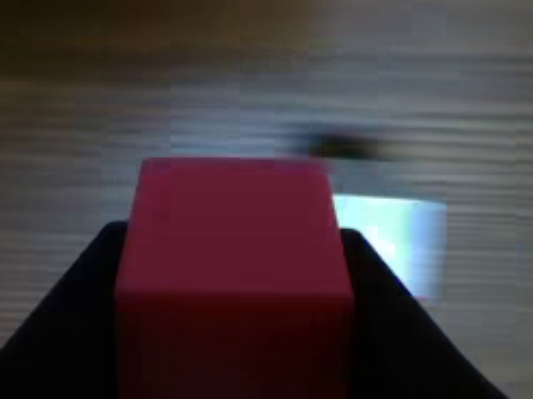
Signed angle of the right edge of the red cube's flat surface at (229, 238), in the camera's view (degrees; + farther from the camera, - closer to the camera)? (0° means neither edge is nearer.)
4
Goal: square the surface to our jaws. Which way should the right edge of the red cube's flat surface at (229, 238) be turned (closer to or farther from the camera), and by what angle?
Turn it closer to the camera by 3°.
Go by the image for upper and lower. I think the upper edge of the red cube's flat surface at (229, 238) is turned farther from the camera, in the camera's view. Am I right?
Yes.
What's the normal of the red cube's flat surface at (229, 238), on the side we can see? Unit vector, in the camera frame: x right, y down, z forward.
(0.06, -0.81, -0.59)
